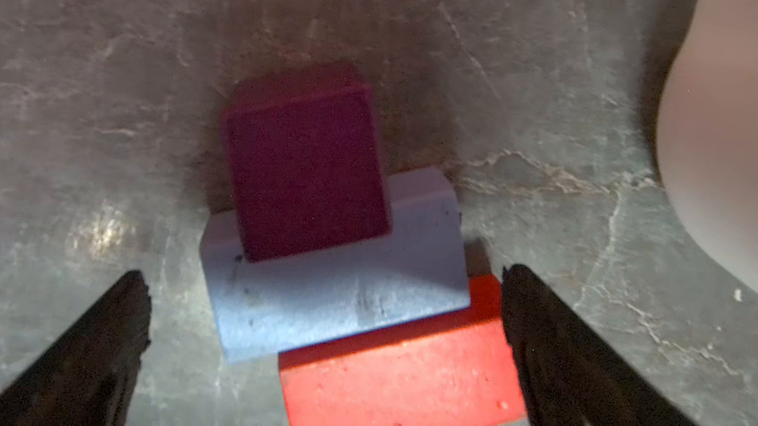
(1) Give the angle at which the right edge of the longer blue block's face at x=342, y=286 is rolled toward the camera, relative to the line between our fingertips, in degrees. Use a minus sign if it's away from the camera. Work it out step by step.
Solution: Normal (right, down, forward): (0.19, 0.48, -0.86)
Line between the fingertips: (0.99, -0.02, 0.12)
Result: -4
